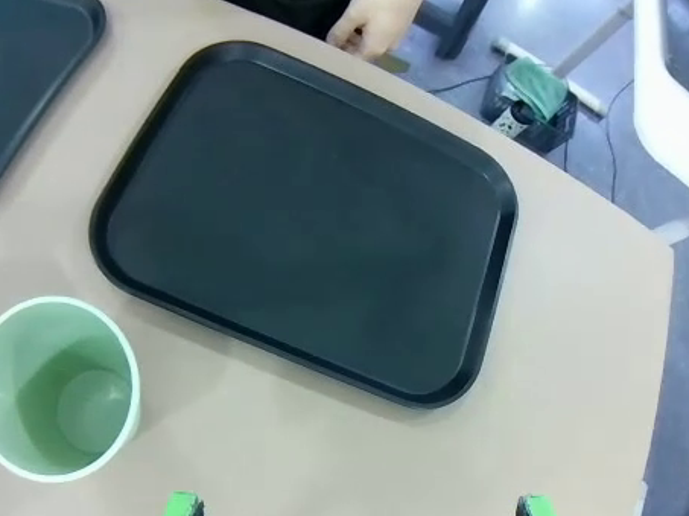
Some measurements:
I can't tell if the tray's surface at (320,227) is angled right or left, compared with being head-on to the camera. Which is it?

right

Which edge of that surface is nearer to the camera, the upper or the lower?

lower

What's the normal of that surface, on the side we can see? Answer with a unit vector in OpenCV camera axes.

[0.28, -0.32, -0.91]

